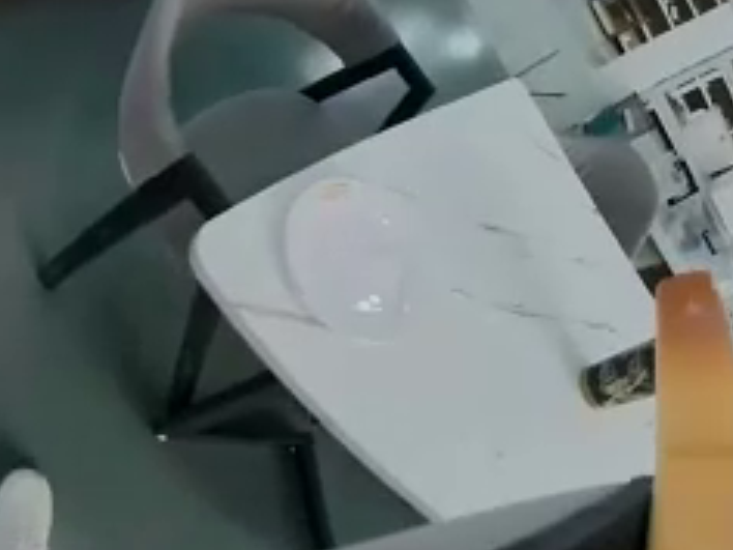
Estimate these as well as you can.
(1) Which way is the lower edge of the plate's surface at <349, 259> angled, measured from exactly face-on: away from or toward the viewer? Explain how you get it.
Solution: Normal (right, down, forward): (0.59, -0.35, -0.72)
Result: Toward
